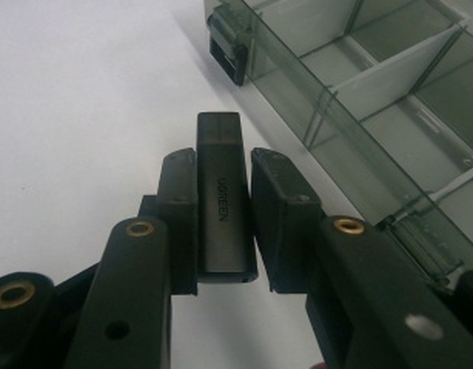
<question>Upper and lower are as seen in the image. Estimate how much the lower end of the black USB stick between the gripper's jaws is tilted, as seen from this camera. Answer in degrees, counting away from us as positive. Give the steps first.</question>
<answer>Ends: lower (230, 282); upper (217, 111)
Axis, upper to lower (right, down, forward): [0.09, 0.83, -0.55]
Result: -34</answer>
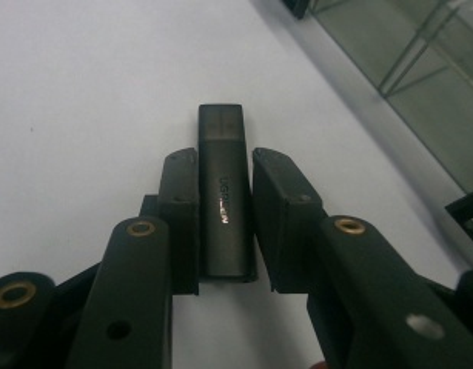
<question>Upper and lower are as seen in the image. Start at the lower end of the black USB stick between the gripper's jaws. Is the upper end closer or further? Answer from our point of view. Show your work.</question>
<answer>Ends: upper (222, 104); lower (225, 282)
Axis, lower to upper (right, down, forward): [-0.03, -0.93, 0.36]
Result: further</answer>
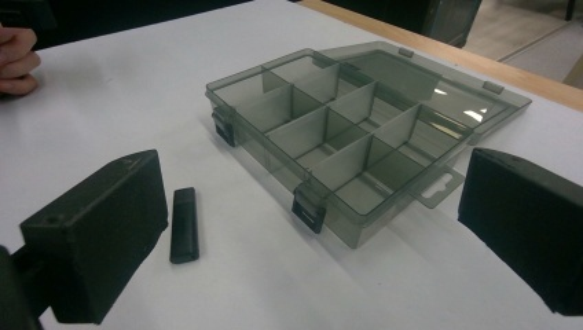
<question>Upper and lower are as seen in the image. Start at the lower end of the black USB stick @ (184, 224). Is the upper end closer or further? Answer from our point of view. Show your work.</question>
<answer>Ends: upper (185, 187); lower (183, 262)
Axis, lower to upper (right, down, forward): [-0.23, -0.67, 0.70]
Result: further</answer>
